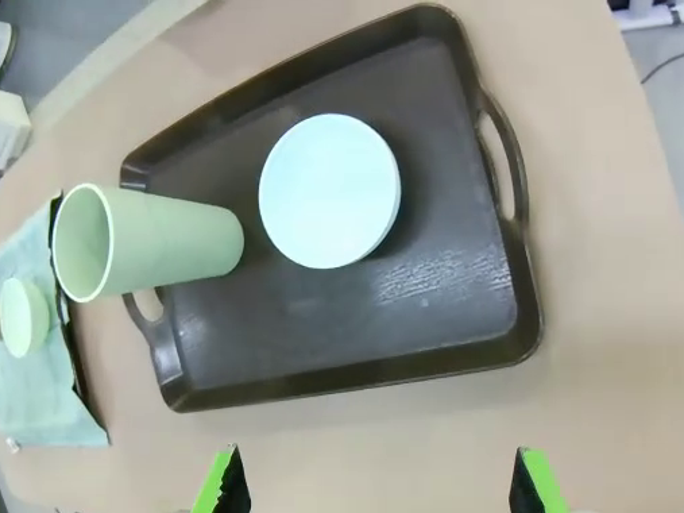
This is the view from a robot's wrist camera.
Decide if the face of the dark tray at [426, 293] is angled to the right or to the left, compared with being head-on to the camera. Left
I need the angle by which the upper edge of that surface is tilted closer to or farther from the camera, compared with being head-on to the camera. Closer by 4 degrees
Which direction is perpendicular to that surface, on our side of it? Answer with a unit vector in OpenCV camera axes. x=-0.45, y=0.01, z=-0.89
